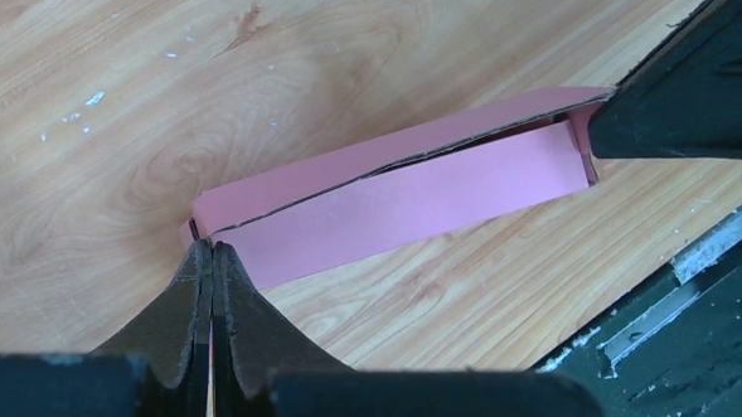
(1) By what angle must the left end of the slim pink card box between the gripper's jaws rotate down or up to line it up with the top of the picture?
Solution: turn it up by 18°
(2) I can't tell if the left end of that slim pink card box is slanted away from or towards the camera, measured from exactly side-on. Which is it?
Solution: towards the camera
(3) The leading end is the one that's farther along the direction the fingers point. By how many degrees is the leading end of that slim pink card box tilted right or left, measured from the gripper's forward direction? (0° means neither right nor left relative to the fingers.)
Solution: right by 71°
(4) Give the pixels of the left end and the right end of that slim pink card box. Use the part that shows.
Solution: (189,260) and (623,116)
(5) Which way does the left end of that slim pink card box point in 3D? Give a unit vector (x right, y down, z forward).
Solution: [-0.87, 0.31, -0.38]
